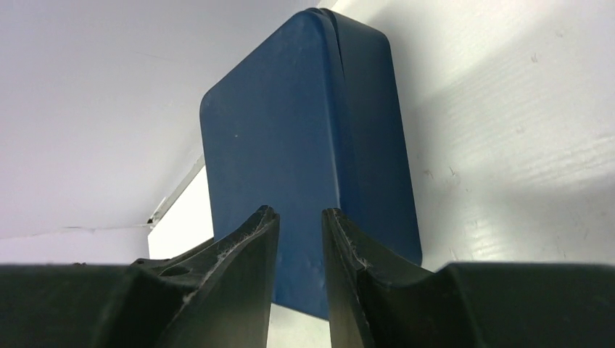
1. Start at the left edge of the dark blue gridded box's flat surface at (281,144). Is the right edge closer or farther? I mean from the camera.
closer
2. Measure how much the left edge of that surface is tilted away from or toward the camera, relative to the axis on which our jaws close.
49 deg away from the camera
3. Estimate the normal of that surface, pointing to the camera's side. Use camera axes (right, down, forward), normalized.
x=-0.75, y=0.02, z=-0.66
